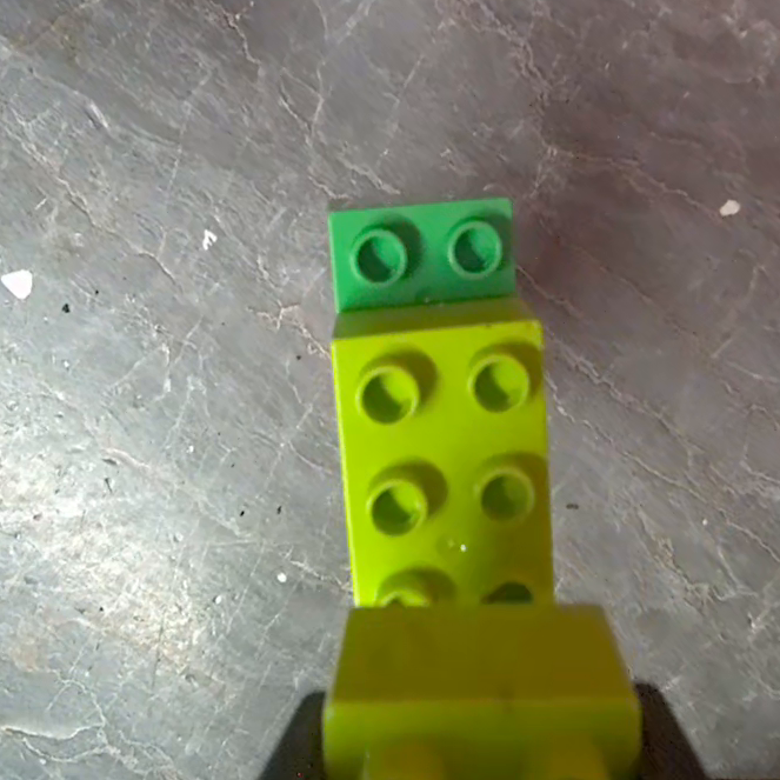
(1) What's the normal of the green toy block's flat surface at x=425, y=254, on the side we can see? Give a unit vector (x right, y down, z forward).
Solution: (-0.02, 0.09, -1.00)
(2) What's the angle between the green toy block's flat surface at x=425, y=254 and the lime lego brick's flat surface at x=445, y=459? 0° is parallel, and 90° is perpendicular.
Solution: 10 degrees.
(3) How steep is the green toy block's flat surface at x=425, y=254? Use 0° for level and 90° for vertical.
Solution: 11 degrees.
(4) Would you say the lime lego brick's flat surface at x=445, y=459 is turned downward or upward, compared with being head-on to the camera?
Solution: Downward.
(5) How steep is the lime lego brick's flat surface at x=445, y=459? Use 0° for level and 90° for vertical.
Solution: 4 degrees.
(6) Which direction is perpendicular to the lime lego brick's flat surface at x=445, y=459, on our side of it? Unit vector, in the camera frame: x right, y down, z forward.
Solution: (0.00, 0.25, -0.97)
